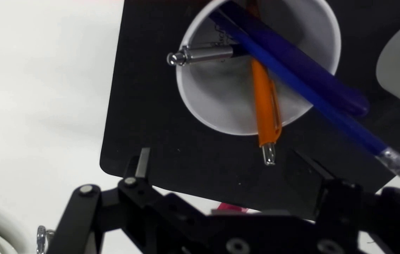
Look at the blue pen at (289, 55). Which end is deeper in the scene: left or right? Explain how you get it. Ends: right (364, 115); left (223, 2)
Axis, left to right (right, down, forward): (0.56, 0.73, -0.39)
Result: left
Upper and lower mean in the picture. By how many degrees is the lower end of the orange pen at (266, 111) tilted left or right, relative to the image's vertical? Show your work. Ends: lower (272, 165); upper (260, 56)
Result: right by 6°
